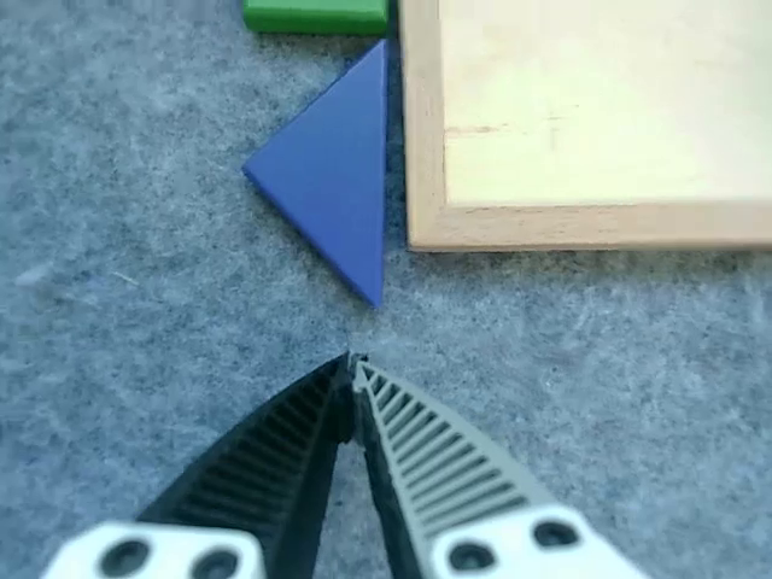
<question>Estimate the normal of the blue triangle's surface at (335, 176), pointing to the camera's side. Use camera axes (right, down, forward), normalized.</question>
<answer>x=0.03, y=-0.08, z=-1.00</answer>
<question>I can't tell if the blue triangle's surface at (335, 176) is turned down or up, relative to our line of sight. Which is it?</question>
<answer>up</answer>
